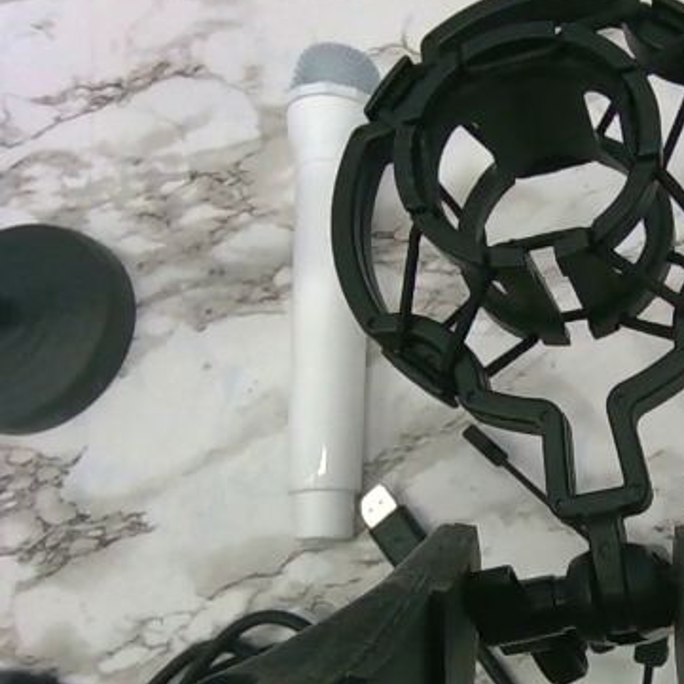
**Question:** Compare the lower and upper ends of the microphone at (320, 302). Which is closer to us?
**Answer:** The lower end

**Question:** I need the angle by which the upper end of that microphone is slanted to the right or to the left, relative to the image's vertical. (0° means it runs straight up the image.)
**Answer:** To the left by 2°

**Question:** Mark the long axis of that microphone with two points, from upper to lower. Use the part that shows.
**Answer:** (311, 39) and (329, 539)

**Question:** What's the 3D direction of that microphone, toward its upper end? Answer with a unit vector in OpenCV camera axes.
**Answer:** (-0.02, -0.96, 0.26)

